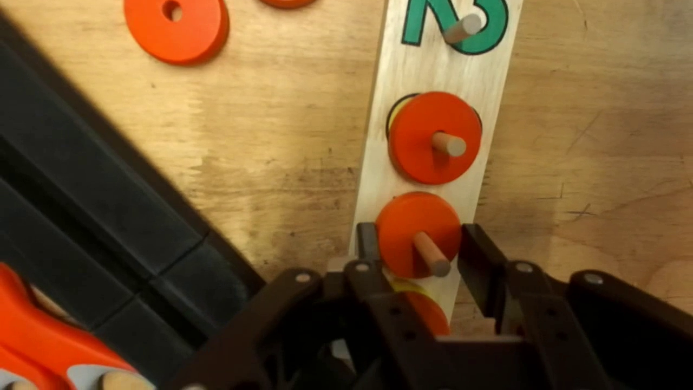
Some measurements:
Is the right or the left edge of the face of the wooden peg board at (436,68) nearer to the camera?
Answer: the left edge
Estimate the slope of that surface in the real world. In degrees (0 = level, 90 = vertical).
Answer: 1°
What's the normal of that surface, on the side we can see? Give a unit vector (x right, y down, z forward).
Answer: [0.10, 0.21, -0.97]
